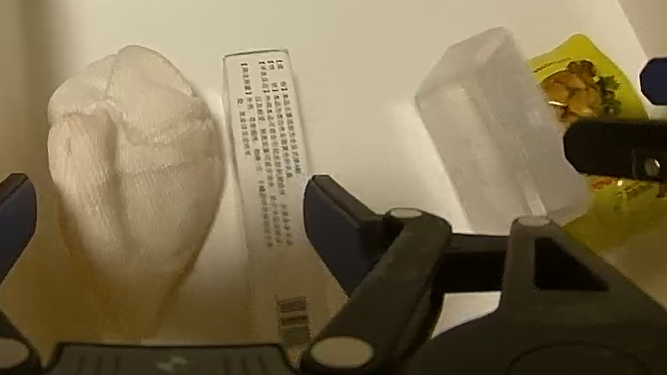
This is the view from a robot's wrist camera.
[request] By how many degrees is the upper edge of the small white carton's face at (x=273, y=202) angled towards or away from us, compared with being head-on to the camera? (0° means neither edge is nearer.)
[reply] away by 13°
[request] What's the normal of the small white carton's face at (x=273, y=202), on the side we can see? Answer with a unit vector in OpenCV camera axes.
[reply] (0.20, -0.26, -0.94)
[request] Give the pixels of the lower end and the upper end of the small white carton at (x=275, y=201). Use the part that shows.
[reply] (x=297, y=351) and (x=250, y=51)
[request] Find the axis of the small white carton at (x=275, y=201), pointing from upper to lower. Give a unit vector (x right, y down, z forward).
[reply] (0.19, 0.96, -0.22)
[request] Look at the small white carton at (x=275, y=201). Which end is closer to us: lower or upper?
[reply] lower
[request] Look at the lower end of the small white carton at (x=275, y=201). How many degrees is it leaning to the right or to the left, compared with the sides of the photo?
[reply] right by 9°
